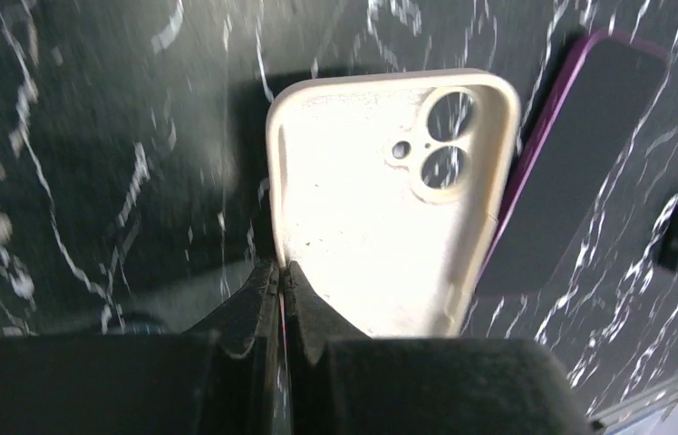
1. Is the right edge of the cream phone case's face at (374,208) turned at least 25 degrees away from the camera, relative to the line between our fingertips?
nope
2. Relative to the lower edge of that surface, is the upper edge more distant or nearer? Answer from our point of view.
nearer
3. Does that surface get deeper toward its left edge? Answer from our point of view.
nope
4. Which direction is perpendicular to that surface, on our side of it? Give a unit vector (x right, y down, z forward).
(0.38, 0.39, -0.84)
